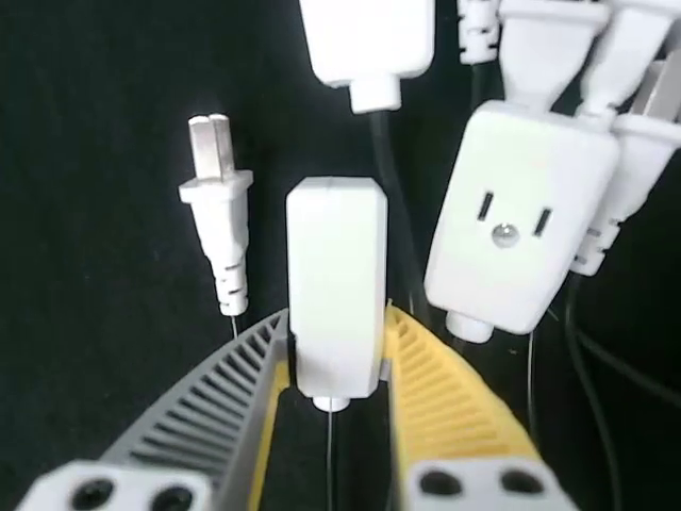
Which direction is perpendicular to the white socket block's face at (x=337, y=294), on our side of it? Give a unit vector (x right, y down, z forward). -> x=-0.07, y=0.27, z=-0.96
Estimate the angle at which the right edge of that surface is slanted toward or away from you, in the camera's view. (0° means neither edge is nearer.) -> Toward by 5 degrees.
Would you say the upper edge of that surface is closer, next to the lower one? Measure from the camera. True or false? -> True.
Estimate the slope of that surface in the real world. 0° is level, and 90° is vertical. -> 2 degrees.
